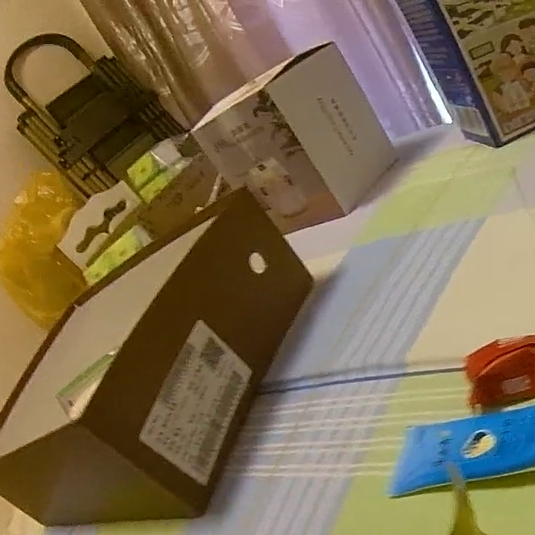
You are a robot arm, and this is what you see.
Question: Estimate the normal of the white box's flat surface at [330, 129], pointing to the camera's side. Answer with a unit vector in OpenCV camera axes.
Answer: x=0.62, y=-0.16, z=-0.77

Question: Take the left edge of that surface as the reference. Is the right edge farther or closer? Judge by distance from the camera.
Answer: farther

